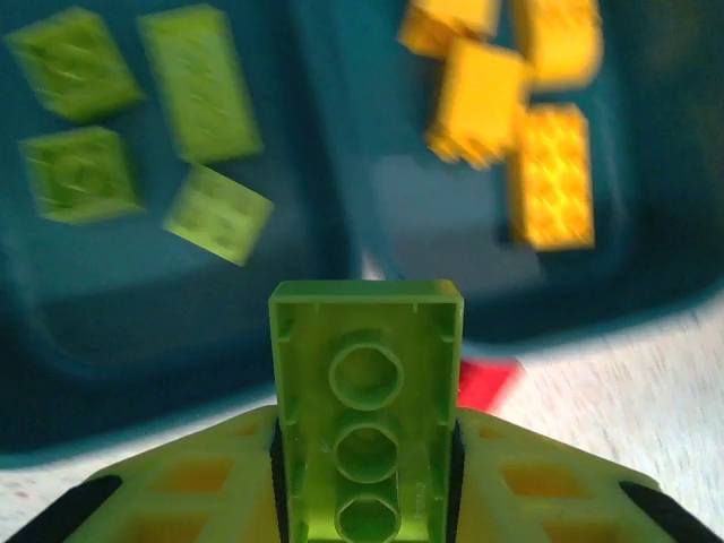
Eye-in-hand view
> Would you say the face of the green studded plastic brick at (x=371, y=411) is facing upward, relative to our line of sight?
No.
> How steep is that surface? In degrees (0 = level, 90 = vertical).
15 degrees.
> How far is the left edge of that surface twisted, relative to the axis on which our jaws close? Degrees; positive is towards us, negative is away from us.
0
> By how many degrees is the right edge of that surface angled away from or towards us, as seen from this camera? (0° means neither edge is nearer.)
0 degrees.
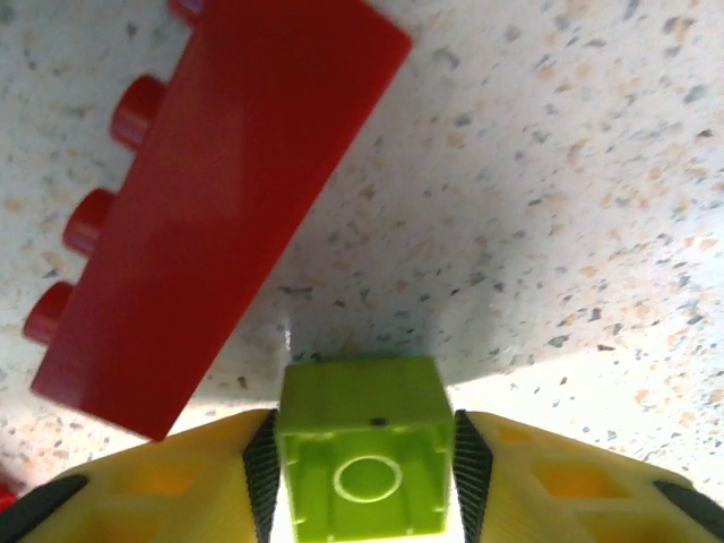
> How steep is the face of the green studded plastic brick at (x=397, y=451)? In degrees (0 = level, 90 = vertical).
3 degrees.
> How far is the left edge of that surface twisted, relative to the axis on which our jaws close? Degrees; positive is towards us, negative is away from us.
4
